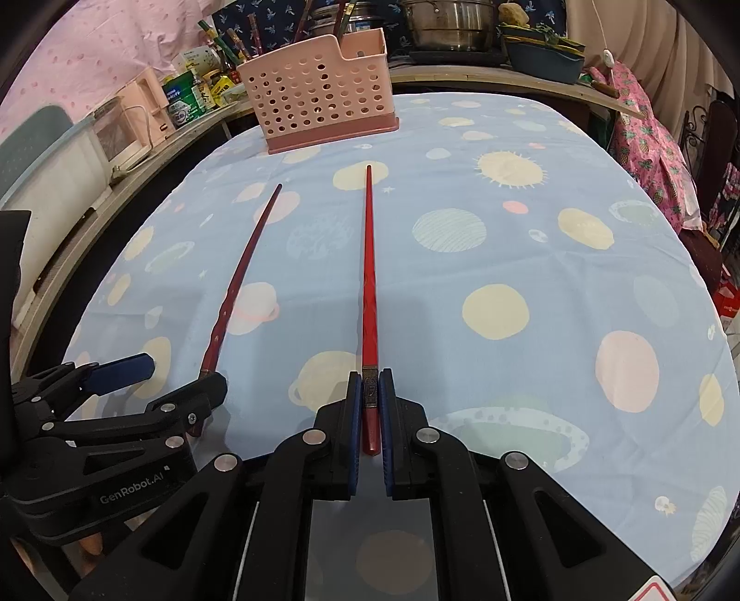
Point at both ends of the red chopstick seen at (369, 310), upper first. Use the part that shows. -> (369, 165) and (370, 455)
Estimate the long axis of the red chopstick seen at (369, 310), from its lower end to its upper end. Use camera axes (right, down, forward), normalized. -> x=0.00, y=-0.79, z=0.61
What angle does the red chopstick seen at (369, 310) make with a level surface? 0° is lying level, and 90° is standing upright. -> 0 degrees
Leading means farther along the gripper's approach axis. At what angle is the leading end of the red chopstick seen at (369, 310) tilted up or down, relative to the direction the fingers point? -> up by 39 degrees
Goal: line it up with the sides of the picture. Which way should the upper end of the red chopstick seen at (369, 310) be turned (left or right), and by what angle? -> 0 degrees
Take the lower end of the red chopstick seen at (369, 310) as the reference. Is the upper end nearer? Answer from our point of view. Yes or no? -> no
